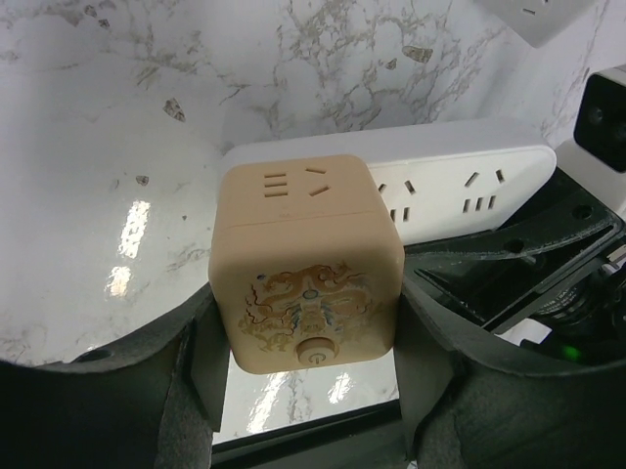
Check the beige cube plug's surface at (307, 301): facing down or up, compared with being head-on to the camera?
Down
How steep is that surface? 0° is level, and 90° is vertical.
27°
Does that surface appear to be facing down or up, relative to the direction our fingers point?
Up
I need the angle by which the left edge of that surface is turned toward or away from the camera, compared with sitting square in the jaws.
Toward the camera by 8°
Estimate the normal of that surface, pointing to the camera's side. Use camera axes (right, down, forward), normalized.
x=0.12, y=0.56, z=-0.82
